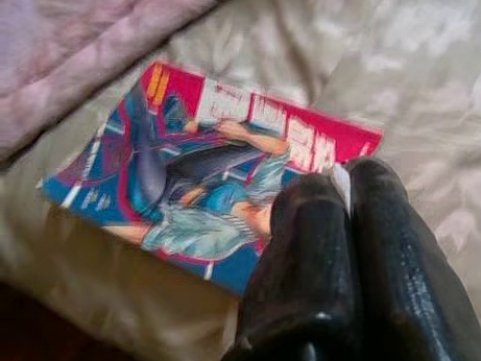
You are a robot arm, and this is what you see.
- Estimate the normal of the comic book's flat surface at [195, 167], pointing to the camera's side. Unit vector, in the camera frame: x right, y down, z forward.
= (-0.25, -0.52, -0.82)
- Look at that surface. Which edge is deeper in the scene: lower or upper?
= The upper edge
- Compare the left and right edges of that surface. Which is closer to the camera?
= The right edge
